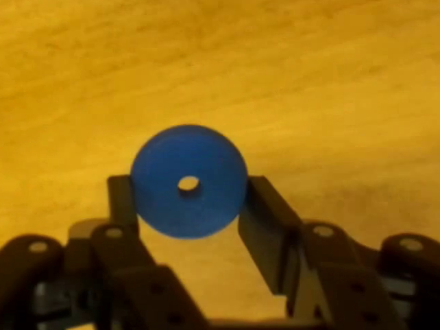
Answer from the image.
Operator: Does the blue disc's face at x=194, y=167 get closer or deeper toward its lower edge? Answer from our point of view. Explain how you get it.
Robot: Normal (right, down, forward): (0.13, 0.19, -0.97)
Result: Deeper
